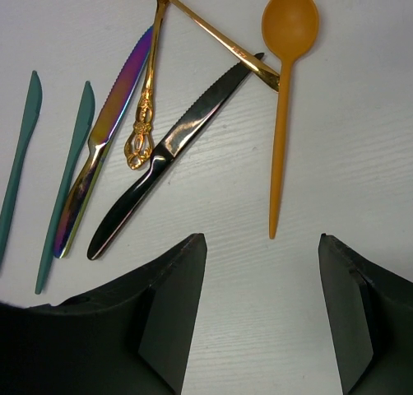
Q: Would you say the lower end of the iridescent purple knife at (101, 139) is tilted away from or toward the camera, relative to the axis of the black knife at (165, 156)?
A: toward
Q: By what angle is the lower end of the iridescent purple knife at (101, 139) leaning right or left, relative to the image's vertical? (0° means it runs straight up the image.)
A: left by 23 deg
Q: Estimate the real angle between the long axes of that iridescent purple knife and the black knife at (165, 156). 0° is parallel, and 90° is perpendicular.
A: 16 deg
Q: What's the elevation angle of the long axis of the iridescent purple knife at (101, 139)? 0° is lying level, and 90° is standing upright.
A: 1 deg
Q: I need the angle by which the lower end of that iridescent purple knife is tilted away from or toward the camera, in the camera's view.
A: away by 8 deg
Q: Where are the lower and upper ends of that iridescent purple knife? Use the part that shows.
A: (53, 256) and (149, 25)
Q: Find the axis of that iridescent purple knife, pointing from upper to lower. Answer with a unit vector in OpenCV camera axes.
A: (-0.40, 0.90, 0.16)
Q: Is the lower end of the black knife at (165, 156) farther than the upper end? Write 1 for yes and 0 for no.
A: 1
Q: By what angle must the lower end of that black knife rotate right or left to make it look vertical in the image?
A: turn it right by 39 deg
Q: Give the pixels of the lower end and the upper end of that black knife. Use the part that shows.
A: (86, 256) and (241, 62)
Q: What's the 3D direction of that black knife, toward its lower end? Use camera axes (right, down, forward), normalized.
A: (-0.62, 0.74, 0.25)
